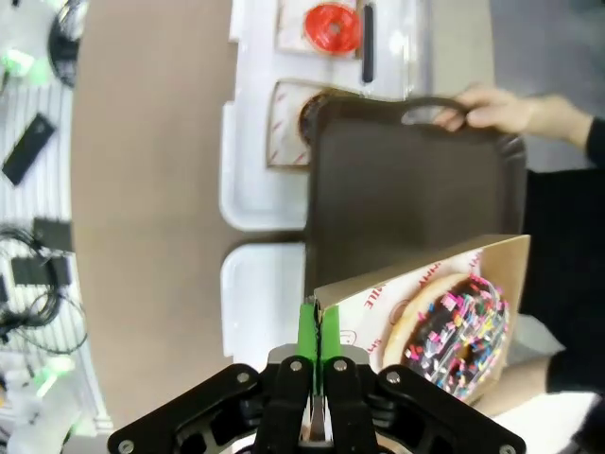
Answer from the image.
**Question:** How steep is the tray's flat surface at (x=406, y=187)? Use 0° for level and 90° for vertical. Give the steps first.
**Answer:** Normal (right, down, forward): (0.28, 0.14, -0.95)
Up: (0.19, 0.17, -0.97)
Result: 5°

